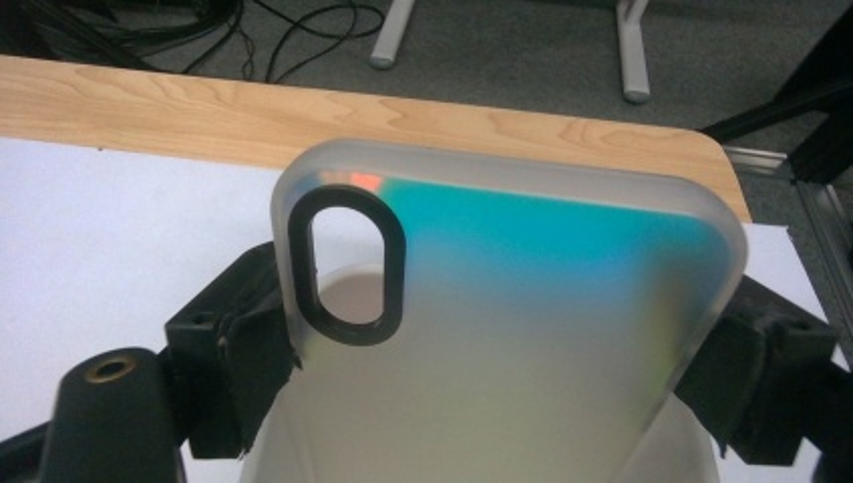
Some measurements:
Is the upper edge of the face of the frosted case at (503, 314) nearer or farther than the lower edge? Nearer.
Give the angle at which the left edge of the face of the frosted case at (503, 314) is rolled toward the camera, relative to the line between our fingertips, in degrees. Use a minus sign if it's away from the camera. -6
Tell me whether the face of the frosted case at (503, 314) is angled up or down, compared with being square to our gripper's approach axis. Down.
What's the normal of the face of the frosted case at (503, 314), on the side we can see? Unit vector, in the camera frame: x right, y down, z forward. [-0.09, 0.48, -0.87]
